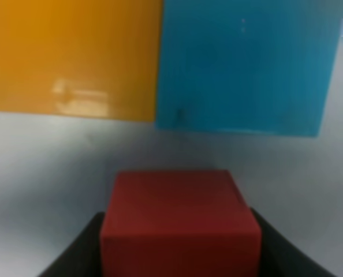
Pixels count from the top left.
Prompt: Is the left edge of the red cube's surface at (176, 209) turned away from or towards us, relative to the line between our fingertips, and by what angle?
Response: Away by 2 degrees

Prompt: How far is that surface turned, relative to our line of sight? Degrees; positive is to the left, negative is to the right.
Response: -2

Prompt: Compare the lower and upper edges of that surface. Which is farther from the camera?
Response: Upper

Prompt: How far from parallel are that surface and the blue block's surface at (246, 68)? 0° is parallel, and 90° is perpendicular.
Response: 81 degrees

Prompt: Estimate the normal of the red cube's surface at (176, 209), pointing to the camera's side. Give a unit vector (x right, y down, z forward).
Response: (0.01, -0.92, -0.40)

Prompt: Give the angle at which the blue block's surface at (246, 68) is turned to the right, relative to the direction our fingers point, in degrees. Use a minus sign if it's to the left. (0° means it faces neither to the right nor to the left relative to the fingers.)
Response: -1

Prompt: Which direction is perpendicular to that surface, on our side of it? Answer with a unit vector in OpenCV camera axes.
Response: (0.05, 0.25, -0.97)

